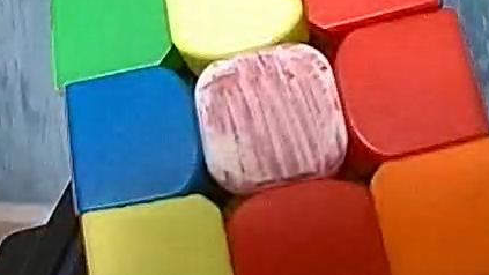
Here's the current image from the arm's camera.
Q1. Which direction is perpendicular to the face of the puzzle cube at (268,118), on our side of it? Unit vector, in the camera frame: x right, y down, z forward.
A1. x=-0.13, y=-0.13, z=-0.98

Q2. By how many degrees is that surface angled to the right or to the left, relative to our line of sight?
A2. 5° left

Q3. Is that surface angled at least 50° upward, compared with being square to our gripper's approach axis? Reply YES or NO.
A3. NO

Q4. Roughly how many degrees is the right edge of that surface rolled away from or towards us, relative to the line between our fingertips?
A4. 3° towards

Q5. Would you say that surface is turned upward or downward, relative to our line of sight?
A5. up

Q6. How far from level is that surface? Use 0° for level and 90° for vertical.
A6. 13°

